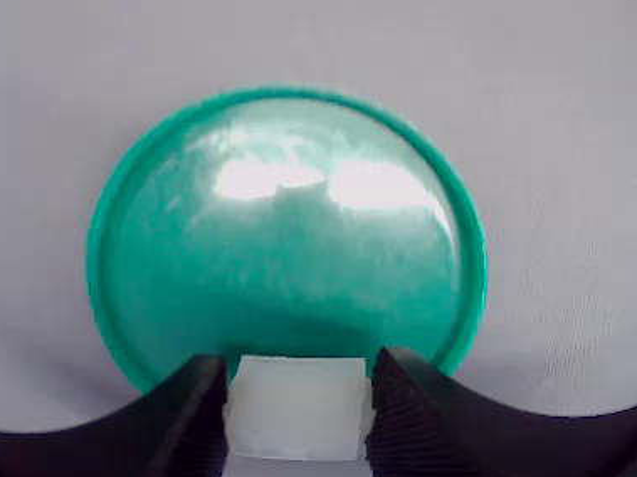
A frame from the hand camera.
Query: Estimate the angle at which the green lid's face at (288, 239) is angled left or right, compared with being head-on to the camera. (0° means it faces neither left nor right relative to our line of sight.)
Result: 4° left
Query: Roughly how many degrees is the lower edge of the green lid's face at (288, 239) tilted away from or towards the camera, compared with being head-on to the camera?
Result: 12° away
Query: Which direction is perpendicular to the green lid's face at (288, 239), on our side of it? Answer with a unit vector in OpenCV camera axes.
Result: (0.00, 0.20, -0.98)
